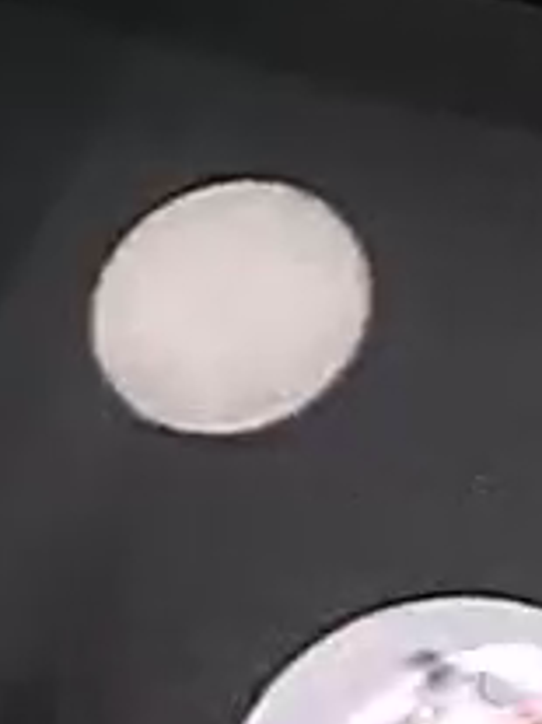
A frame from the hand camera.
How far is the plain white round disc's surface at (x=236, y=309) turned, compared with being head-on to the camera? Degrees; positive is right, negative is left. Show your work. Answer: Normal (right, down, forward): x=-0.25, y=-0.36, z=-0.90
Result: -17
